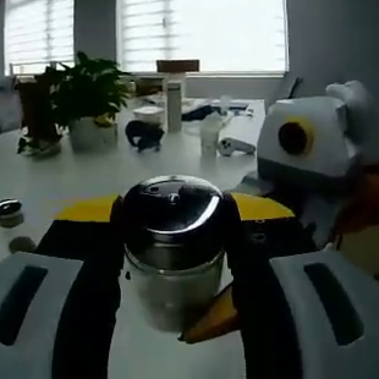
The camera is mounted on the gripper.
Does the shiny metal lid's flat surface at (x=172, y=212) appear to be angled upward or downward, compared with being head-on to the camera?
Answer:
up
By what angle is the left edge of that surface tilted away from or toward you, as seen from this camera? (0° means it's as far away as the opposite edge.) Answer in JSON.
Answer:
{"direction": "away", "degrees": 2}
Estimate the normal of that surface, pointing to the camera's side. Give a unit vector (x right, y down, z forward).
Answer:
(0.00, -0.79, -0.61)
